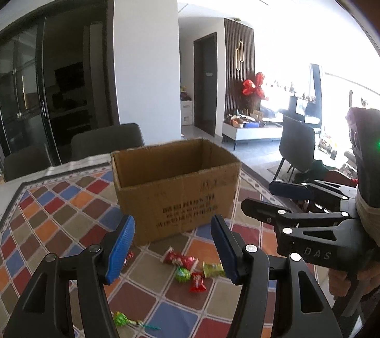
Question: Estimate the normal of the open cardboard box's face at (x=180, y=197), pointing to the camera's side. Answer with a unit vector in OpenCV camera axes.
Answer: [0.43, 0.48, -0.76]

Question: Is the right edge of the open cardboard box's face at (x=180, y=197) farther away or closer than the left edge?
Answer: farther away

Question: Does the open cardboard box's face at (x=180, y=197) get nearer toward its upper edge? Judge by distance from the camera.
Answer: yes

